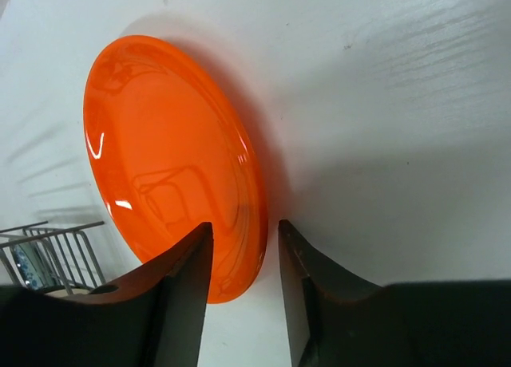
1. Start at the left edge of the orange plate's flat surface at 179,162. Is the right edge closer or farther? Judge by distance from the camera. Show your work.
Normal (right, down, forward): [-0.59, 0.32, -0.74]
Result: Closer.
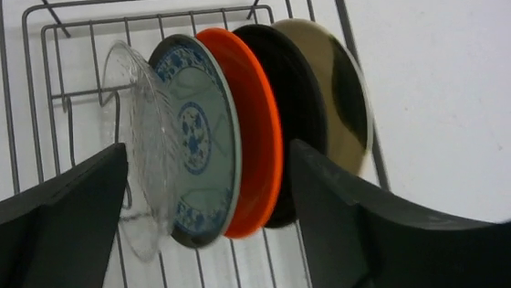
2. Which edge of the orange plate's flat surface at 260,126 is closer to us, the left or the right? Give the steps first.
Normal (right, down, forward): [-0.76, 0.13, -0.63]
Result: Right.
